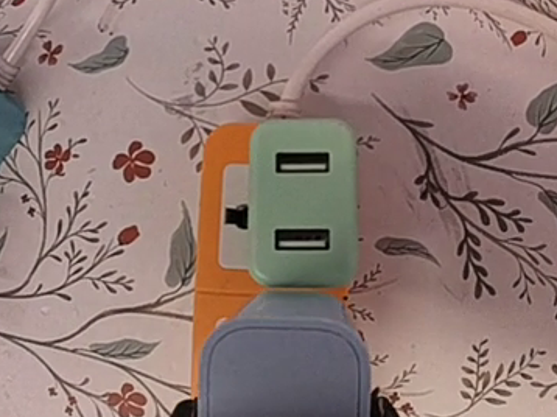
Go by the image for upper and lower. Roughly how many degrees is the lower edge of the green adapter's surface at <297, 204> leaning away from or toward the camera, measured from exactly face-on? toward the camera by 7 degrees
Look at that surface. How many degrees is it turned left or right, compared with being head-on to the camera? left by 4 degrees
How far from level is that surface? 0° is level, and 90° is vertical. 0 degrees
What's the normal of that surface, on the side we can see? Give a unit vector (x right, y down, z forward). [-0.10, -0.11, -0.99]
